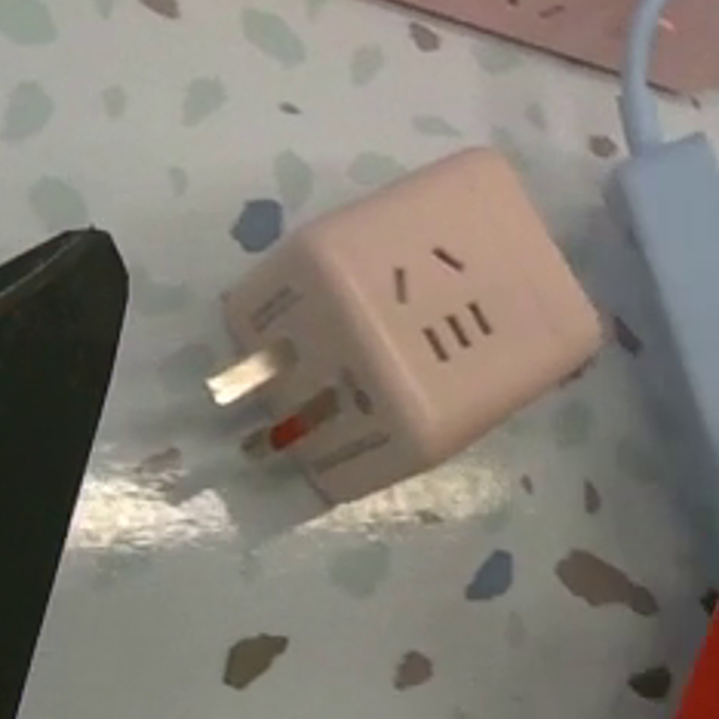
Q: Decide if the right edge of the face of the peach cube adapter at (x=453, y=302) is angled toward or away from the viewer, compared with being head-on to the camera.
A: Away from the viewer
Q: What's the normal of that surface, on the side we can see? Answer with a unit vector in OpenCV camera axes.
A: (0.39, -0.24, -0.89)
